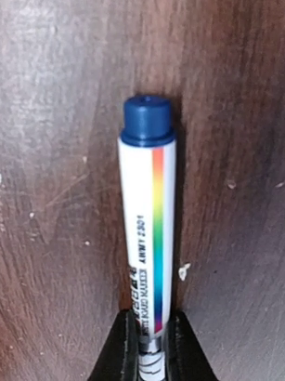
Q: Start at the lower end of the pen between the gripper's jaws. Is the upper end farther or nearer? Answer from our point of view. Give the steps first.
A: Ends: upper (149, 95); lower (152, 380)
Axis, lower to upper (right, down, forward): (-0.02, -0.86, -0.51)
Result: nearer
